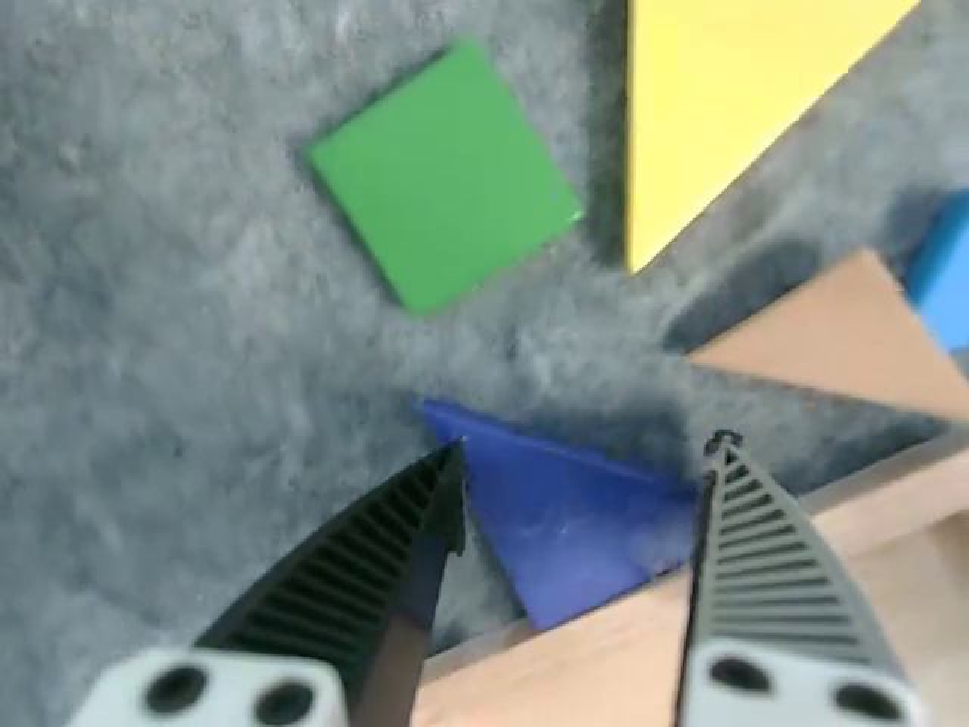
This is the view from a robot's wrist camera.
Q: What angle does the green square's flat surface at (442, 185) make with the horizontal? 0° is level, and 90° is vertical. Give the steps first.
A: Normal (right, down, forward): (-0.08, 0.15, -0.98)
Up: (-0.09, 0.14, -0.99)
Result: 1 degree
